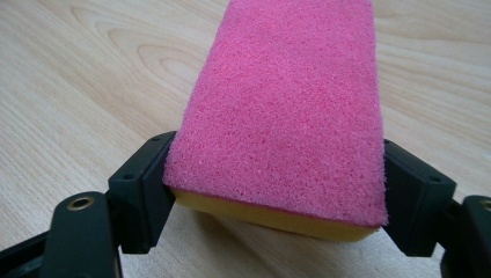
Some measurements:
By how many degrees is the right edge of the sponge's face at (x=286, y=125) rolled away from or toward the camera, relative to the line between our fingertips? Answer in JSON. {"direction": "toward", "degrees": 2}
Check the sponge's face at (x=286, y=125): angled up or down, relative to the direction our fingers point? up
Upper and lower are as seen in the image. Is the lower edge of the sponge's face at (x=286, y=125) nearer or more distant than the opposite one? nearer
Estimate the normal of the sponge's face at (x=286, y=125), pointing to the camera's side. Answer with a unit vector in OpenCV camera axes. x=-0.03, y=-0.46, z=-0.89
